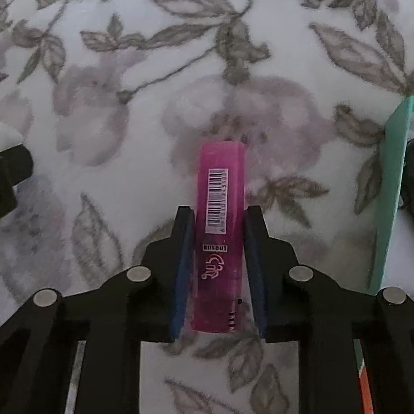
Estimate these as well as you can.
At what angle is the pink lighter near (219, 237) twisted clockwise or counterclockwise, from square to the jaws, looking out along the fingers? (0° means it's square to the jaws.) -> 4 degrees CW
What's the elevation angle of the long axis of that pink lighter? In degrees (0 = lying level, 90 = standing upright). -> 1 degree
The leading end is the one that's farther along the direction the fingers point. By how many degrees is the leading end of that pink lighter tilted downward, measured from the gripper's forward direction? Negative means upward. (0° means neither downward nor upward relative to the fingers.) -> -55
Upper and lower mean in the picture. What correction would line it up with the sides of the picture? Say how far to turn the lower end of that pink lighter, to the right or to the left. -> turn it 4 degrees right
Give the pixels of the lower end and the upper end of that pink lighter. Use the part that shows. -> (213, 332) and (225, 140)
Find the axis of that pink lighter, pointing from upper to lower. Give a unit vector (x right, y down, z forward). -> (-0.07, 0.99, -0.11)
